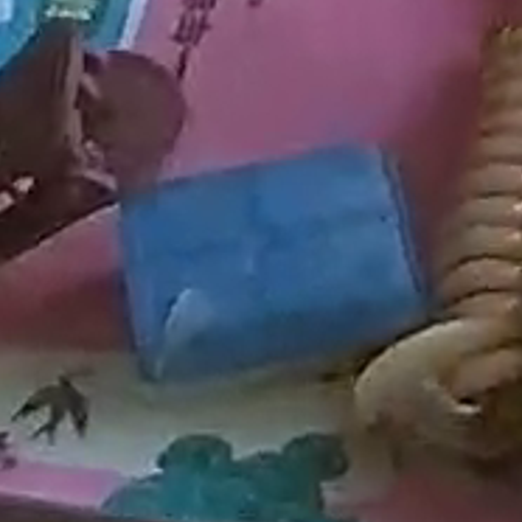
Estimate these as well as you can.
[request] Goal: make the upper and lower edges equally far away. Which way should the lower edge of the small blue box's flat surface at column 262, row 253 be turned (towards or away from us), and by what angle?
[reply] Turn it 29° away from us.
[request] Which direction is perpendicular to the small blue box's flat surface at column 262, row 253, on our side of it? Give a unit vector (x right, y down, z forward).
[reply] (-0.13, -0.47, -0.87)
